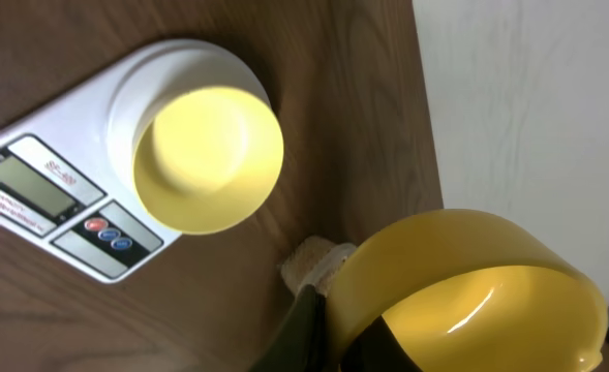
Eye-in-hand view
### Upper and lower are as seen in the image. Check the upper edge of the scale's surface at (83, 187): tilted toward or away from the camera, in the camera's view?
toward the camera

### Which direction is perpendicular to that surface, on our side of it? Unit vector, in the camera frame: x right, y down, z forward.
x=0.52, y=0.47, z=-0.71

